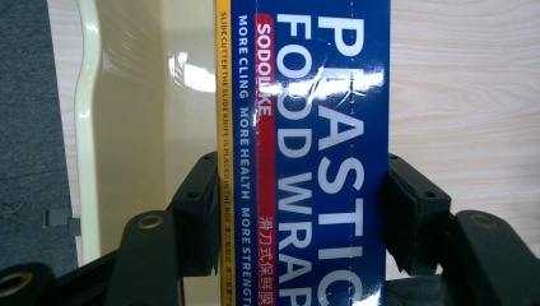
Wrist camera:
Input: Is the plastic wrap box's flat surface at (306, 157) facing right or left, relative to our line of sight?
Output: right
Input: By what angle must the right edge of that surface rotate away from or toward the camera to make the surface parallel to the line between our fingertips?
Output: turn it toward the camera by 7 deg
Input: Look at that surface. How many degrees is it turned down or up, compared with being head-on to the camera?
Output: down by 4 deg
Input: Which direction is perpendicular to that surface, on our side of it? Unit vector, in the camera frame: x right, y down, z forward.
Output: x=0.11, y=0.04, z=-0.99
